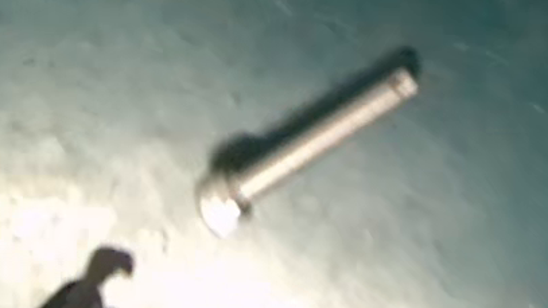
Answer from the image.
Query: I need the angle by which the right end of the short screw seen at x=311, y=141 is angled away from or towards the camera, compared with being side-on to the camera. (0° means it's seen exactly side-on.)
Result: 18 deg towards
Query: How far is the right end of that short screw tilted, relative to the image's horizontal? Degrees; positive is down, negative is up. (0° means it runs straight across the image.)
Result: -32
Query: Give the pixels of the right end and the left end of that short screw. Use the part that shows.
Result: x=416, y=76 and x=199, y=212
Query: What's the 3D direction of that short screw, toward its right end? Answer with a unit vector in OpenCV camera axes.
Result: x=0.82, y=-0.45, z=-0.35
